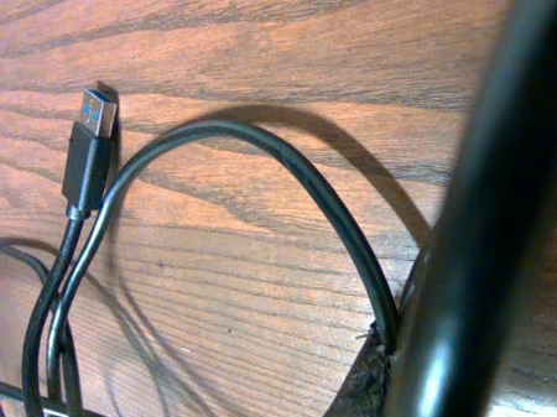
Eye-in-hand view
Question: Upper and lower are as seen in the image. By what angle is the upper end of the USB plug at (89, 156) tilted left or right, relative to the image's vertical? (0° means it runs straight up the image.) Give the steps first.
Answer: Ends: upper (101, 92); lower (77, 219)
Result: 11 deg right

